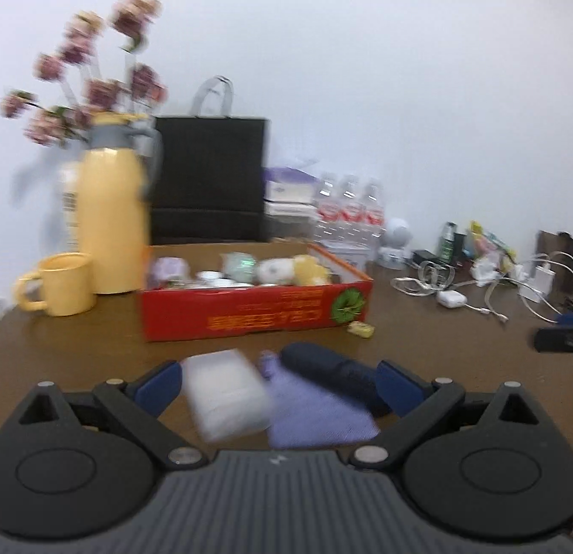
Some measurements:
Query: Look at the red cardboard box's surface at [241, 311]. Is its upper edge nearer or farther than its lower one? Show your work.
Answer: Normal (right, down, forward): (0.35, 0.39, -0.86)
Result: Nearer
